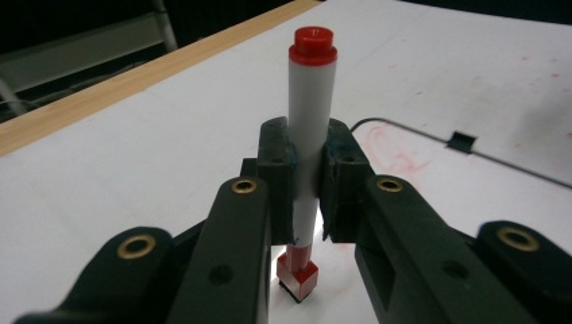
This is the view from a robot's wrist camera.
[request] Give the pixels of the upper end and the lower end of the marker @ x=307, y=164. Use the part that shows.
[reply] x=318, y=27 and x=295, y=301
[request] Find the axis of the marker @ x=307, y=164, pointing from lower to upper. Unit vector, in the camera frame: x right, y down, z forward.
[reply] x=0.03, y=-0.87, z=-0.50
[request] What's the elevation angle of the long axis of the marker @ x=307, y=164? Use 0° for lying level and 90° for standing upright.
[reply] 76 degrees
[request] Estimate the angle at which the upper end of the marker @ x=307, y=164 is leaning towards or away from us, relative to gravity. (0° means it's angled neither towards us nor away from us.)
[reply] away from us by 14 degrees
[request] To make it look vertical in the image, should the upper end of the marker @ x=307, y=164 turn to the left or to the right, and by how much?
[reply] turn it to the left by 5 degrees
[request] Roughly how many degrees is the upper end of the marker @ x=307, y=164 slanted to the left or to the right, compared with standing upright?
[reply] to the right by 4 degrees
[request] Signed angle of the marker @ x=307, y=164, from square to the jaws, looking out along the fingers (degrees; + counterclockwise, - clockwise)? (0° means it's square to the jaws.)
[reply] -2
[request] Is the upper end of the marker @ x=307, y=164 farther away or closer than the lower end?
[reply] closer
